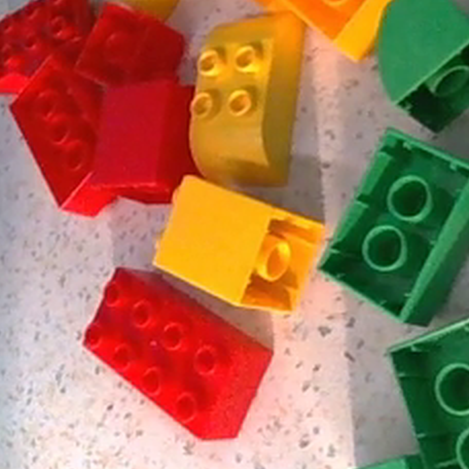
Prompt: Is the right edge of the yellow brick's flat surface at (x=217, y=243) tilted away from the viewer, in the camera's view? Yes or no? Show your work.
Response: Normal (right, down, forward): (-0.57, -0.16, -0.81)
Result: no

